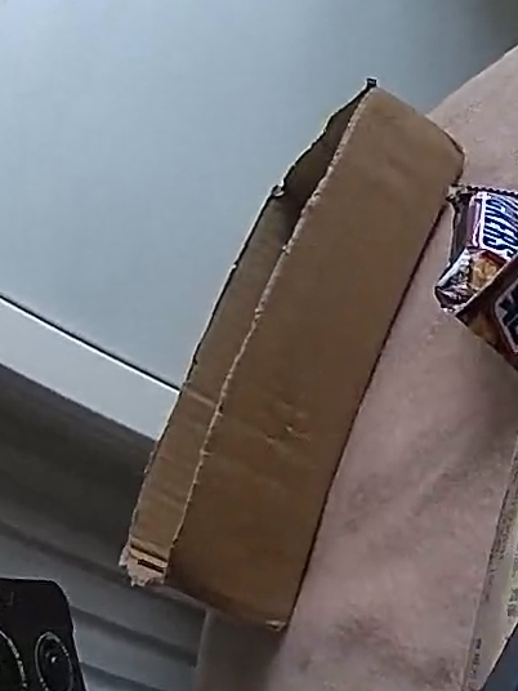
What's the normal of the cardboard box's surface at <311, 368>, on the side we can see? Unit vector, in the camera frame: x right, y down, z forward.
x=0.37, y=-0.10, z=-0.92
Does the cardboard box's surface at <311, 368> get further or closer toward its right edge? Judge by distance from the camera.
further
